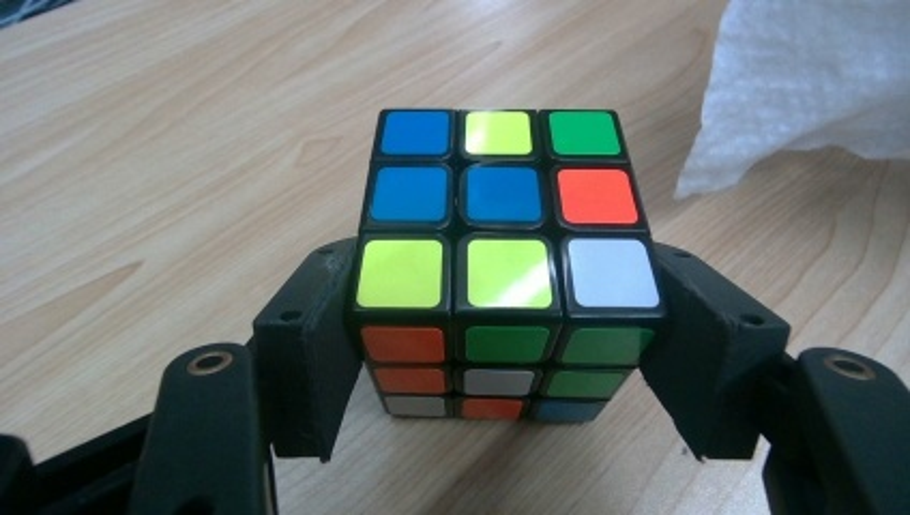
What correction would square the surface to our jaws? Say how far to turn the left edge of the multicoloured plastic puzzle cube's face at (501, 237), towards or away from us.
turn it 1 degree towards us
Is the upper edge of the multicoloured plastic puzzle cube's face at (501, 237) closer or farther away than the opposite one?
farther away
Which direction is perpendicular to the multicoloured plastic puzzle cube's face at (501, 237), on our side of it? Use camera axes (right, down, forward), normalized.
[-0.01, -0.56, -0.83]
